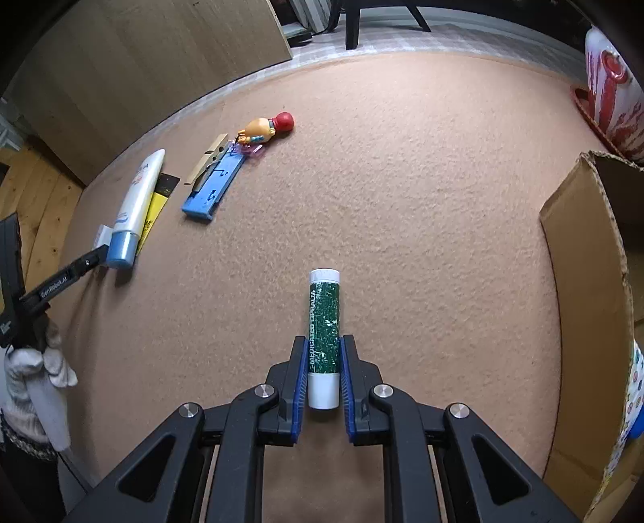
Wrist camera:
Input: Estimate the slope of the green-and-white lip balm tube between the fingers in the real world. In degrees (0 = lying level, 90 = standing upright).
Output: 3°
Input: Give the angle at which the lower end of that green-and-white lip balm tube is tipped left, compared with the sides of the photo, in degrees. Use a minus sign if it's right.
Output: 2
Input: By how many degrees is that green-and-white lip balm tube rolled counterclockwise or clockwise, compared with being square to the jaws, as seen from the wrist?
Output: clockwise by 2°
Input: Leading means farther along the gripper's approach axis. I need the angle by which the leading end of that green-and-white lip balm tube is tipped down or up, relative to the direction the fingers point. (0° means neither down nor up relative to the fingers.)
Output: up by 57°
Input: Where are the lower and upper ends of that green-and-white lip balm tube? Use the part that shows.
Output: <321, 409> and <325, 268>
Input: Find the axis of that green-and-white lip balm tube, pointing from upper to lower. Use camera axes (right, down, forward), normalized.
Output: (-0.03, 0.93, -0.38)
